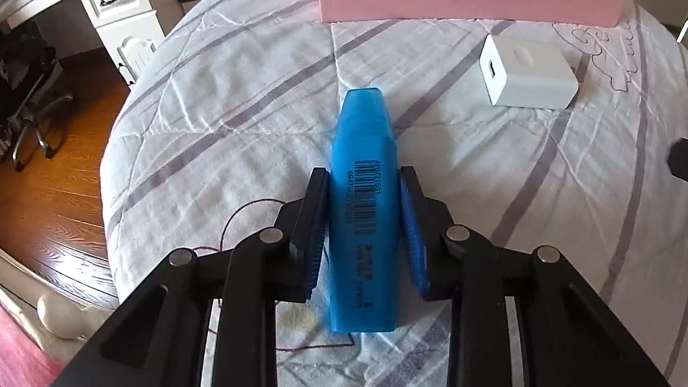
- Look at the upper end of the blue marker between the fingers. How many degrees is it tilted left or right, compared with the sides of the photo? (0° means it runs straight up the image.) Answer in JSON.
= {"direction": "none", "degrees": 0}
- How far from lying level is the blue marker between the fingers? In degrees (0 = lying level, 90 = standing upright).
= 8°
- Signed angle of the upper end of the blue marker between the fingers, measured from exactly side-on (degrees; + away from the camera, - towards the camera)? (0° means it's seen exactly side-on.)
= 17
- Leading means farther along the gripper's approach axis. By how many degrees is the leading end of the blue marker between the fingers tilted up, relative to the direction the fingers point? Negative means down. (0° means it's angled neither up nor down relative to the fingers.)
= 39
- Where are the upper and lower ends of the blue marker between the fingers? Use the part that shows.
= x=363, y=88 and x=365, y=332
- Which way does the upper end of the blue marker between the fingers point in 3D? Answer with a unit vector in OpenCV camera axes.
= (0.02, -0.95, 0.31)
